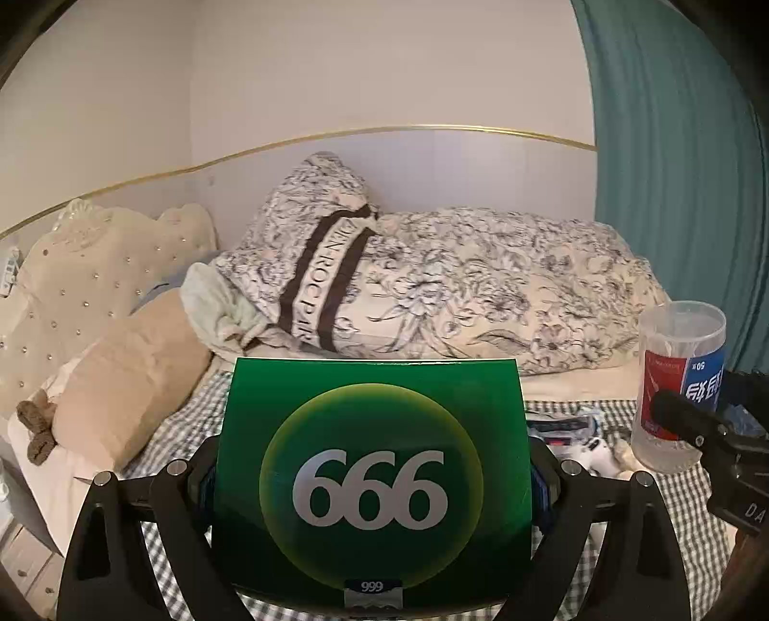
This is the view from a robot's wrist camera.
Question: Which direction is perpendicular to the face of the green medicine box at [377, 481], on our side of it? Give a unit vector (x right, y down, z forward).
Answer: (-0.01, -0.54, -0.84)

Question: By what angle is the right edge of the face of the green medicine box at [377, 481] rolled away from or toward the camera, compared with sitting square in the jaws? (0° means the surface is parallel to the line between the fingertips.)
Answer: toward by 3 degrees

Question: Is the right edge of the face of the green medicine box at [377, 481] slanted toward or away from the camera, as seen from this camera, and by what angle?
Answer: toward by 2 degrees

